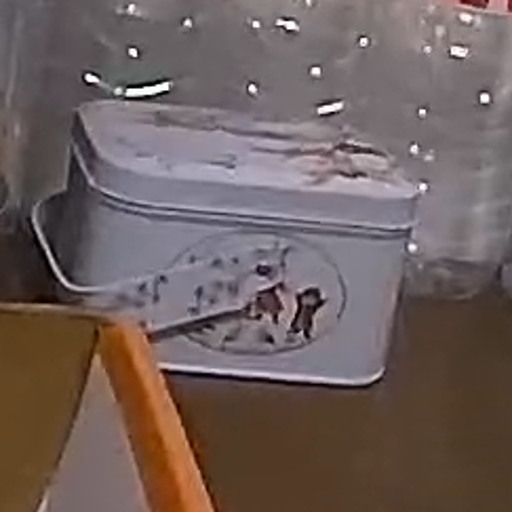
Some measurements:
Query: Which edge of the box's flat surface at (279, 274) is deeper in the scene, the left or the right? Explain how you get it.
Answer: Normal (right, down, forward): (0.29, 0.30, -0.91)
Result: The right edge
